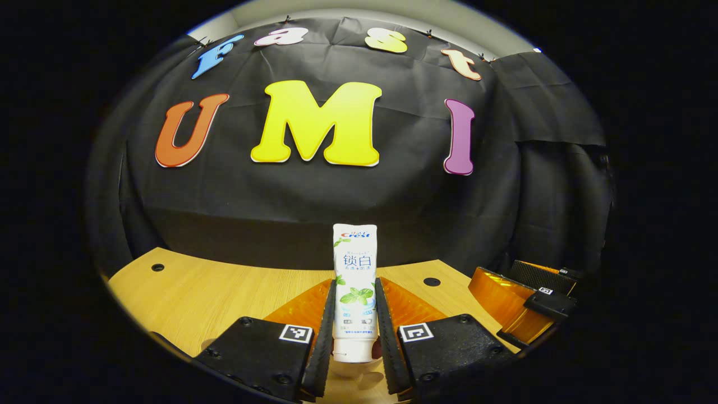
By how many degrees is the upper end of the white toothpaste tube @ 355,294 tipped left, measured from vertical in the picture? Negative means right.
0

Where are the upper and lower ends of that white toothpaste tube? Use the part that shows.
356,224 and 355,362

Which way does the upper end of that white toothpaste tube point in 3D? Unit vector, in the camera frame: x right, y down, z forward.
[-0.01, -0.83, 0.55]

